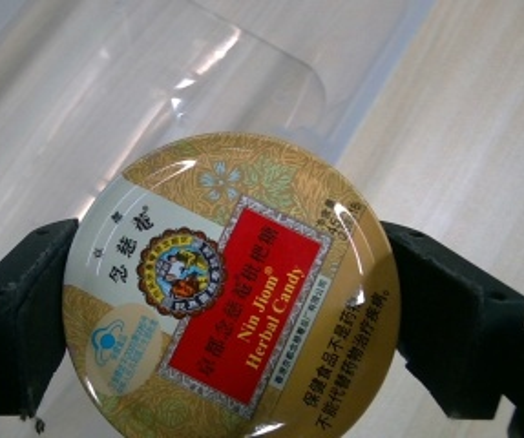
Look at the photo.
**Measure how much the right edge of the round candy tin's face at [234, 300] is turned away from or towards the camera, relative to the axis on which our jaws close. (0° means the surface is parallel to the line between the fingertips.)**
1° towards the camera

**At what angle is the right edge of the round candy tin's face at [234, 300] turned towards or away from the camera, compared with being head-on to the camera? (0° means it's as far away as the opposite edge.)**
6° away from the camera

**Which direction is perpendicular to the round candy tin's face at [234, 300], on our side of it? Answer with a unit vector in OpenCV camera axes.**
x=0.17, y=-0.05, z=-0.98

